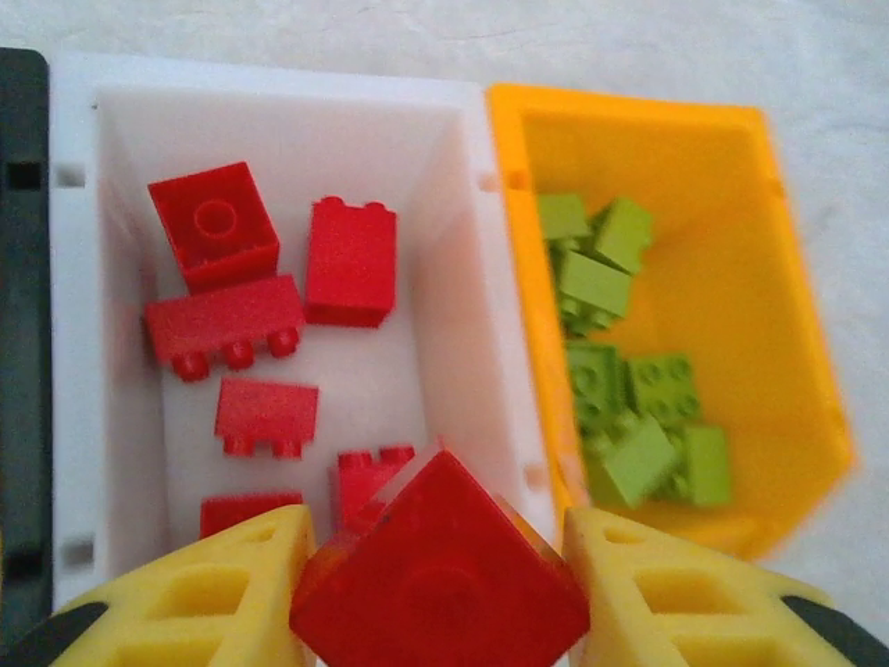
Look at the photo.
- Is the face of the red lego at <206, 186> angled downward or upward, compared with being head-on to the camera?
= upward
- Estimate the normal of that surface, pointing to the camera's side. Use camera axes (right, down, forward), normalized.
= (0.36, -0.07, -0.93)
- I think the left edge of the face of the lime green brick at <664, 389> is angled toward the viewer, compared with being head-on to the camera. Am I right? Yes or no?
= yes
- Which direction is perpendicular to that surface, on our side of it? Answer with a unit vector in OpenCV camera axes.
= (0.29, -0.21, -0.93)
